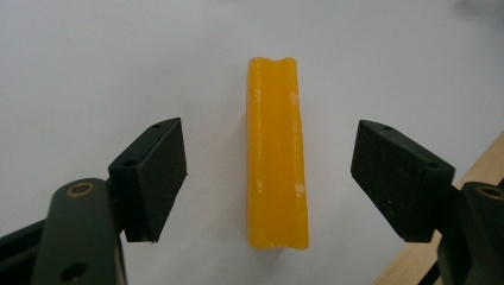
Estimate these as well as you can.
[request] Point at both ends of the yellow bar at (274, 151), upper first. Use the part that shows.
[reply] (270, 56) and (278, 248)
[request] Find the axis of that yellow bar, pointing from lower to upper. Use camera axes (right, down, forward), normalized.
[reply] (-0.01, -0.95, 0.33)
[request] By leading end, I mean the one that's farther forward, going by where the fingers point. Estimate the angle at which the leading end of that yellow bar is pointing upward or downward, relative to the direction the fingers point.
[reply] 53 degrees up.
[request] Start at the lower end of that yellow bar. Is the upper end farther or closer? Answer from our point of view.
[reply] Farther.
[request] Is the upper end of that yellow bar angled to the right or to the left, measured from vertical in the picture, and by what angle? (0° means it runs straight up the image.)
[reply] 2 degrees left.
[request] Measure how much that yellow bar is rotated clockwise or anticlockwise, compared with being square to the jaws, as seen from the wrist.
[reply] 1 degree anticlockwise.
